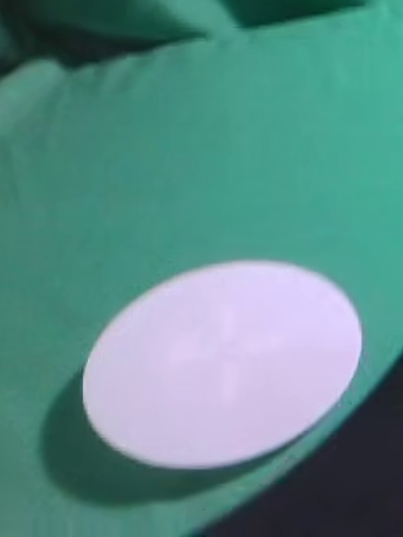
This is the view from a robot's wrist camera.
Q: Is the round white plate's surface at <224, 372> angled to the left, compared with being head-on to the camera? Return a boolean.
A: true
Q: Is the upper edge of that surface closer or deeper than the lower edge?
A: deeper
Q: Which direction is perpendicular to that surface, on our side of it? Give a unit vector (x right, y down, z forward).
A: (-0.20, -0.75, -0.62)
